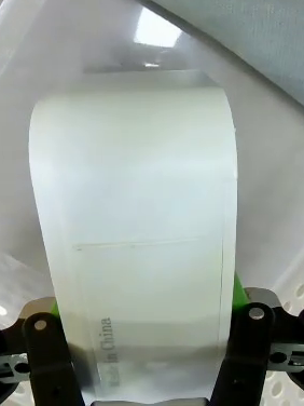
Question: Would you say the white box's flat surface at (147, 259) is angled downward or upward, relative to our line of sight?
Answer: Down

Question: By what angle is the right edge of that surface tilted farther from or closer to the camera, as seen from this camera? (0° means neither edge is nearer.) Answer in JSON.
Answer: {"direction": "farther", "degrees": 4}

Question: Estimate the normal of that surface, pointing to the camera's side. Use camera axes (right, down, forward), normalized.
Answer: x=0.07, y=0.40, z=-0.92

